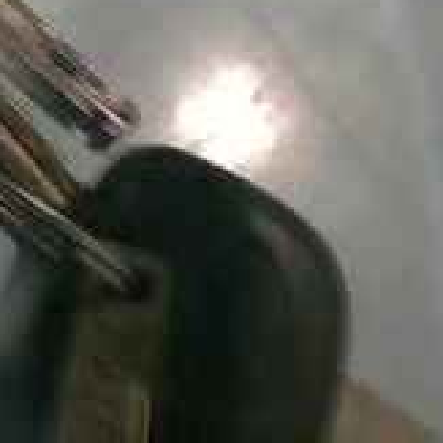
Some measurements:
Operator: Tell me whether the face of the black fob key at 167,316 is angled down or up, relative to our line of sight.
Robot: up
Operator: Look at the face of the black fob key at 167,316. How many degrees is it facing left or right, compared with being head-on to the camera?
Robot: left by 4°
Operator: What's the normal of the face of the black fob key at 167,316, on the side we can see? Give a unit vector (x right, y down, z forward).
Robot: x=-0.02, y=-0.48, z=-0.88
